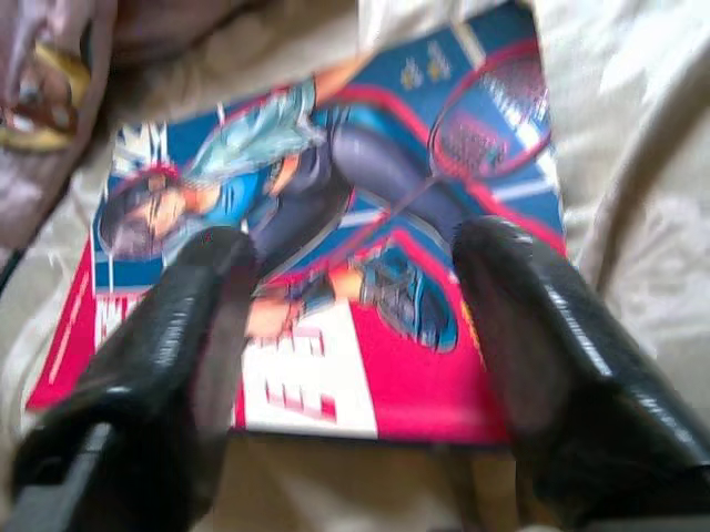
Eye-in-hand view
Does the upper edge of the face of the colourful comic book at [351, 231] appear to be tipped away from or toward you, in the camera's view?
Away.
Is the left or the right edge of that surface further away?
Left.
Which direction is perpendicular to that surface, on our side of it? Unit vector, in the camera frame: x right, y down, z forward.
x=-0.38, y=-0.42, z=-0.82
